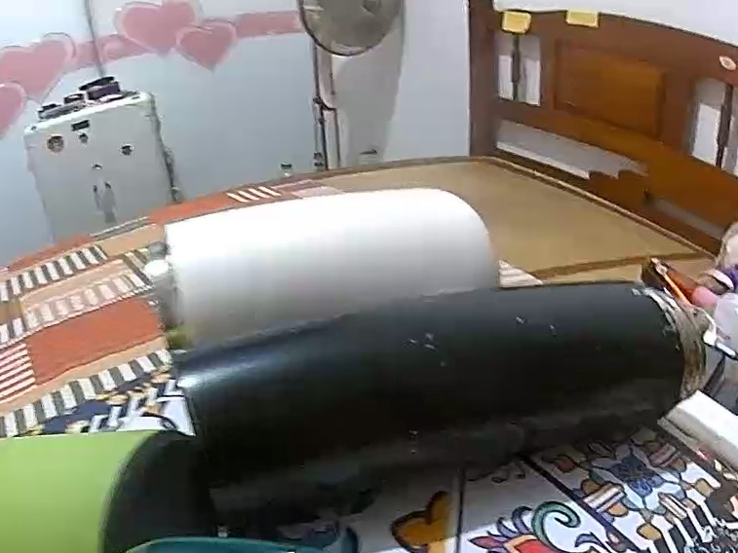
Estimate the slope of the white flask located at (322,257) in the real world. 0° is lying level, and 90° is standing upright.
2 degrees
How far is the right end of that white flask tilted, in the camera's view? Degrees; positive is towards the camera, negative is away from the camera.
-14
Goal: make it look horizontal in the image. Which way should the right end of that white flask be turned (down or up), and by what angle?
turn it down by 11 degrees
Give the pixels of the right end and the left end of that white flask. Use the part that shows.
(492,234) and (156,300)
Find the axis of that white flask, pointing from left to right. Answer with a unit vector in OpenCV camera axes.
(0.94, -0.19, 0.29)
